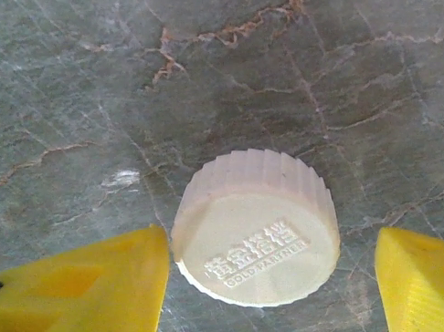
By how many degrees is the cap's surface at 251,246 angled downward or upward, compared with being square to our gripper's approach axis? 0°
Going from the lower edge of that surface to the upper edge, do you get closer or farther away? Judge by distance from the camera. closer
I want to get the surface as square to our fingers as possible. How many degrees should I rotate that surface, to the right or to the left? turn it to the right by 2°
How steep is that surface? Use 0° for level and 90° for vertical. 1°
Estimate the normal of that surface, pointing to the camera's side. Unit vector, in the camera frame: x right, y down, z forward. (-0.16, 0.57, -0.80)
